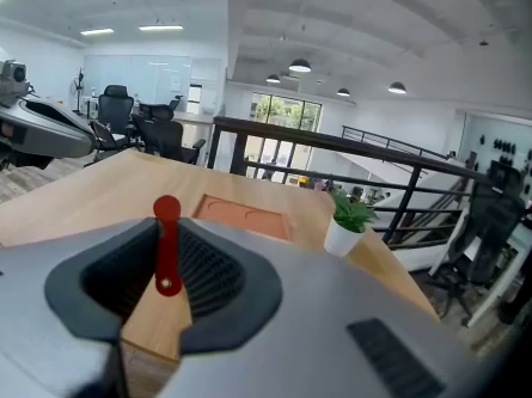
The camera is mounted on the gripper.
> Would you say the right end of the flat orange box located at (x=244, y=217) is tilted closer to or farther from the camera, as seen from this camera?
Farther
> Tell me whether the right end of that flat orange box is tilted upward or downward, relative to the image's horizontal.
Down
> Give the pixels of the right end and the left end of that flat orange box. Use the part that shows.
(x=296, y=229) and (x=197, y=202)
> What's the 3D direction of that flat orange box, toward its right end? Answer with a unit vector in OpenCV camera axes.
[0.95, 0.23, 0.21]
